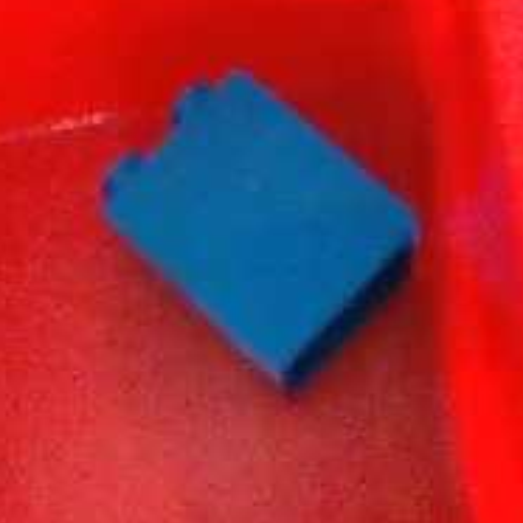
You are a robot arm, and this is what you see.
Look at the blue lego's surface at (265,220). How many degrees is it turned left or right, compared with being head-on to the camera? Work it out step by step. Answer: Normal (right, down, forward): [-0.06, -0.25, -0.97]
Result: 3° left.
